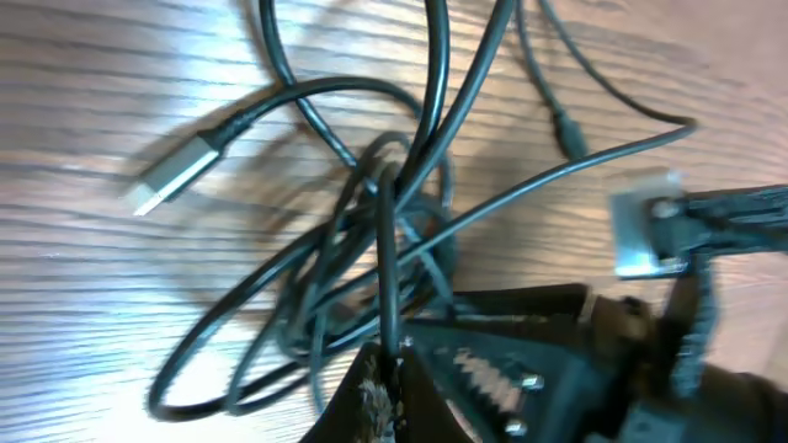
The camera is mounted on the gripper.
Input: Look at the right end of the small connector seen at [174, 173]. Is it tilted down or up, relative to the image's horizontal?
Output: up
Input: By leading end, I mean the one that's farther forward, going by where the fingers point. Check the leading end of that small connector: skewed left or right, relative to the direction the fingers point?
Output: right
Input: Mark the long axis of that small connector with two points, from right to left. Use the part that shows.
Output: [217, 140] and [127, 208]
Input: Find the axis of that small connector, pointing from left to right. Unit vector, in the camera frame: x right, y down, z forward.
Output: [0.77, -0.63, 0.10]
